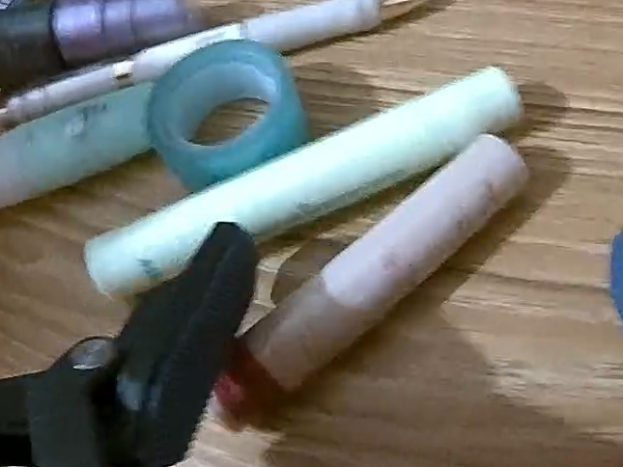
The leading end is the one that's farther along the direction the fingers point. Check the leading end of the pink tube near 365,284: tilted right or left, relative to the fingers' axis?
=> Right
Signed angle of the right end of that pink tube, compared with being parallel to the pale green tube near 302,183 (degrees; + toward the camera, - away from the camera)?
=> -8
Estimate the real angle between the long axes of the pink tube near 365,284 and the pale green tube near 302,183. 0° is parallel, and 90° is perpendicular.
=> 20 deg
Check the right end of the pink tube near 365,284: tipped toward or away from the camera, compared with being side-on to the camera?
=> Away from the camera
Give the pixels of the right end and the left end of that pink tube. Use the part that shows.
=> 513,149 and 213,411
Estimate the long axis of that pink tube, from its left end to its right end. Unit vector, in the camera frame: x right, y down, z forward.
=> x=0.76, y=-0.63, z=0.12
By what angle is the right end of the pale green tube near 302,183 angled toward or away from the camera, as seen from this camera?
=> 2 deg toward the camera
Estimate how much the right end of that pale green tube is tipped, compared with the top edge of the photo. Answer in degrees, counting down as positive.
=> -22
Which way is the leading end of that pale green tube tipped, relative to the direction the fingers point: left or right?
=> Right
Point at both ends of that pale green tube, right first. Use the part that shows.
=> 520,94 and 85,267
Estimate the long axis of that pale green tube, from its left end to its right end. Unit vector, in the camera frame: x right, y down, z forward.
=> x=0.92, y=-0.38, z=-0.05
